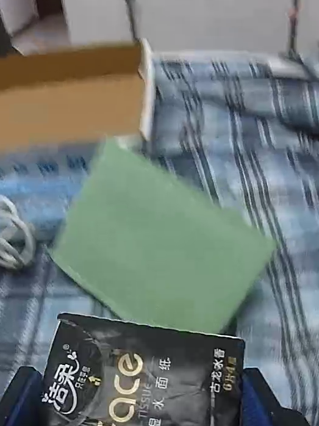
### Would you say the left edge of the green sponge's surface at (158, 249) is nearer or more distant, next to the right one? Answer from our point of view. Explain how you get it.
Normal (right, down, forward): (-0.44, -0.03, -0.90)
Result: more distant

